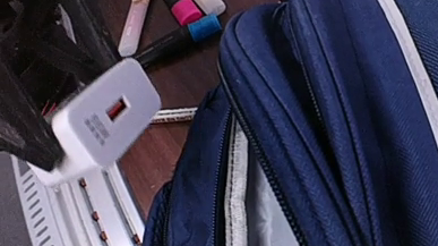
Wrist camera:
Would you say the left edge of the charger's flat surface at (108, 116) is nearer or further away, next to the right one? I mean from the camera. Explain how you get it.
Normal (right, down, forward): [0.75, -0.27, -0.60]
Result: nearer

